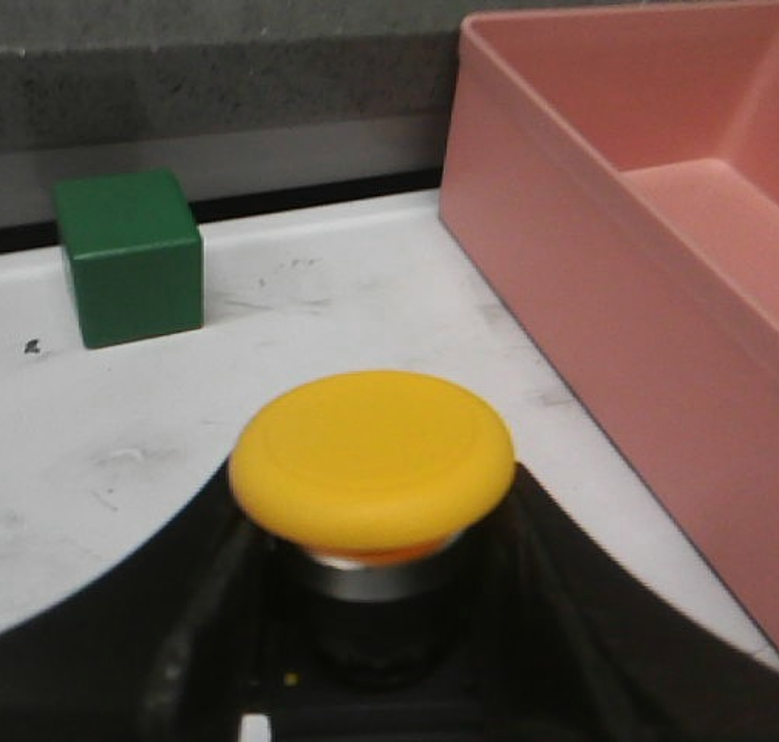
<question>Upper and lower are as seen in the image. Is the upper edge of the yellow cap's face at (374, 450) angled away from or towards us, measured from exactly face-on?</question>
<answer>Away.</answer>
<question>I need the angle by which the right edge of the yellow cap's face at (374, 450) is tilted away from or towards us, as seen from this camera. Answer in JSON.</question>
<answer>{"direction": "away", "degrees": 2}</answer>
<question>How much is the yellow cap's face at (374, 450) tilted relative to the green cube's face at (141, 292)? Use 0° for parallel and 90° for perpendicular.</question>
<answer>71 deg.</answer>
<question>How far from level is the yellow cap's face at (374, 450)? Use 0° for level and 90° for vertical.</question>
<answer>19 deg.</answer>
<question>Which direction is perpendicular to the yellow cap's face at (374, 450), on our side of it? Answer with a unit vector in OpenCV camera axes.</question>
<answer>(0.03, -0.87, -0.50)</answer>
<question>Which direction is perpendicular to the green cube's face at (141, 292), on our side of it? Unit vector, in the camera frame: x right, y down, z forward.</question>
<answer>(0.41, 0.72, -0.56)</answer>
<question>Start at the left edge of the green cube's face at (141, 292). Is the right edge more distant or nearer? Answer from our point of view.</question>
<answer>More distant.</answer>
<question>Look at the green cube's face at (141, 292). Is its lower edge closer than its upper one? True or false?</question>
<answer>False.</answer>
